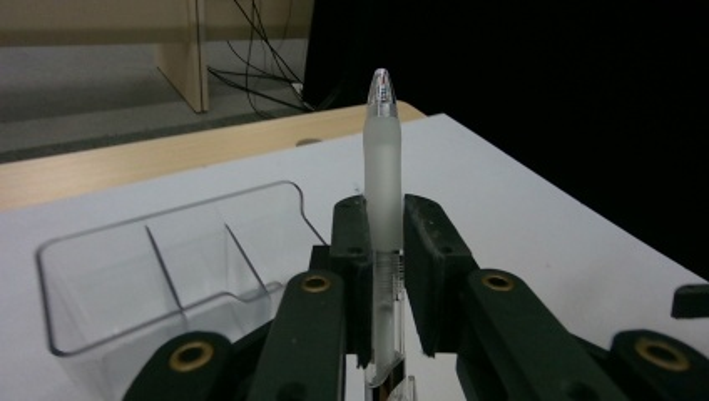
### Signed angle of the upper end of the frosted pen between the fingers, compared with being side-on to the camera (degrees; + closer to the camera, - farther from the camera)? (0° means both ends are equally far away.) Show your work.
Ends: upper (380, 69); lower (390, 387)
Axis, lower to upper (right, down, forward): x=-0.01, y=-0.98, z=0.19
Result: -8

